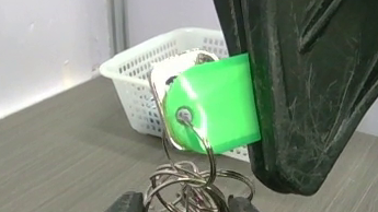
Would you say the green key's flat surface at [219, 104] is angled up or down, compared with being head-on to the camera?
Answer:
Up.
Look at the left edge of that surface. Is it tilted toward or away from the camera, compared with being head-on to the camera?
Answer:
Toward the camera.
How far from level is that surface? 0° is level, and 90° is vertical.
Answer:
58 deg.
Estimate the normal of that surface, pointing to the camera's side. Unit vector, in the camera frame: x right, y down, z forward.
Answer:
x=0.43, y=-0.17, z=-0.89
